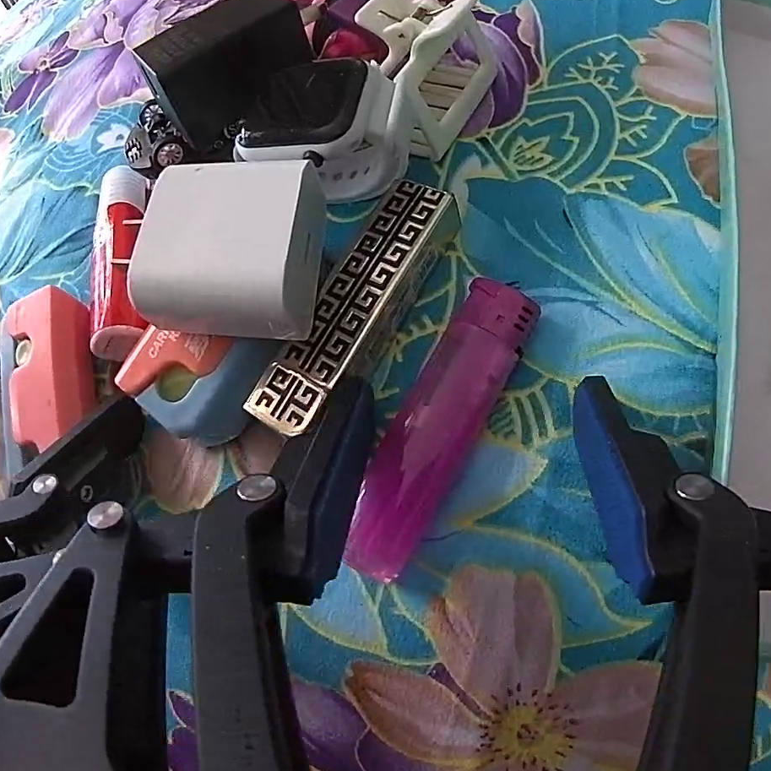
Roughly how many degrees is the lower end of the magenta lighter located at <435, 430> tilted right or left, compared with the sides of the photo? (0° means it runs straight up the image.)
27° left.

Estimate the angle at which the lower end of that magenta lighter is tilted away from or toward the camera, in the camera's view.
5° toward.

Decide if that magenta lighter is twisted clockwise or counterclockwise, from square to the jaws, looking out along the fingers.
Clockwise.

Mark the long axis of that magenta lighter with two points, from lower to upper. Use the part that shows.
<360, 574> and <509, 284>

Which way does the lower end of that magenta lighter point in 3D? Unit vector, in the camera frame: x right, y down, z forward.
[-0.48, 0.87, -0.11]

